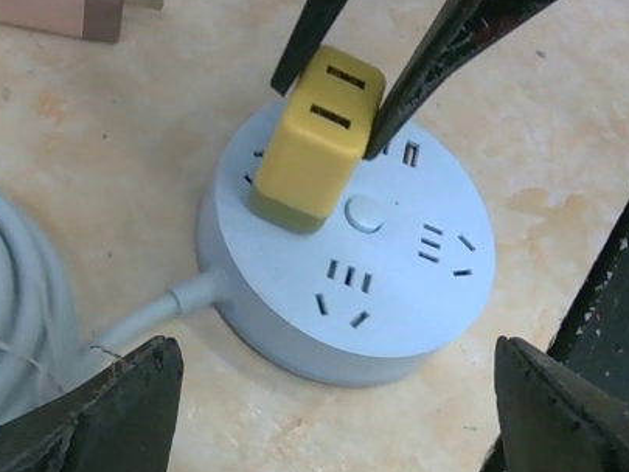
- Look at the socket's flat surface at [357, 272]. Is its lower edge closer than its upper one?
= yep
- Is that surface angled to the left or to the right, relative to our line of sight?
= to the right
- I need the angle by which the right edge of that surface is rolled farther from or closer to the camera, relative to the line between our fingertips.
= farther from the camera by 21 deg
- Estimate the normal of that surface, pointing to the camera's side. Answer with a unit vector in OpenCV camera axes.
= [0.34, -0.43, -0.83]
